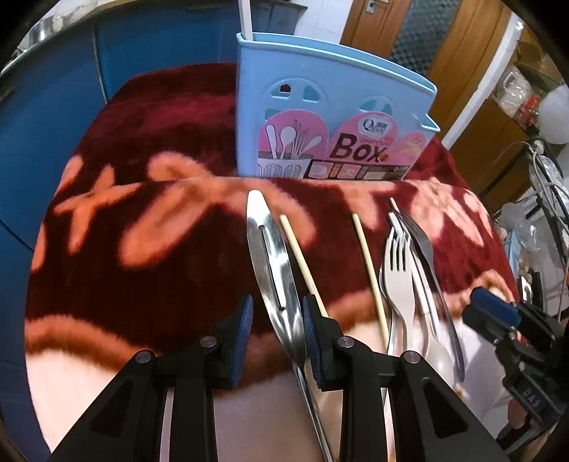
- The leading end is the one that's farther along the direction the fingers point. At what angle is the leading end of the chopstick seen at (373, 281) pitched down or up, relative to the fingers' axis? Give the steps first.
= Ends: upper (353, 213); lower (387, 351)
Axis, lower to upper (right, down, forward): x=-0.14, y=-0.87, z=0.46
Fingers: x=-0.03, y=-0.21, z=0.98
Result: Up by 50°
